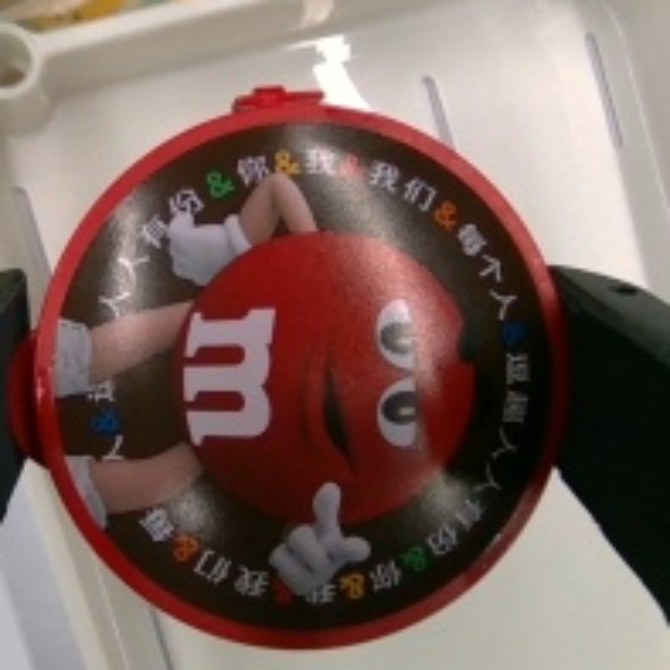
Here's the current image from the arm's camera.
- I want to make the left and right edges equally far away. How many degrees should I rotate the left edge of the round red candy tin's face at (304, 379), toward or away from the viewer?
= Turn it away from the viewer by 8 degrees
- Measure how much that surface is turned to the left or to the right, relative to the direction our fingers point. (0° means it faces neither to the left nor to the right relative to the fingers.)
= Right by 1 degree
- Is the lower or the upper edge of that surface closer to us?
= Upper
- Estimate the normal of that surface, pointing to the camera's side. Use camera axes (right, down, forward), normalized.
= [0.18, 0.10, -0.98]
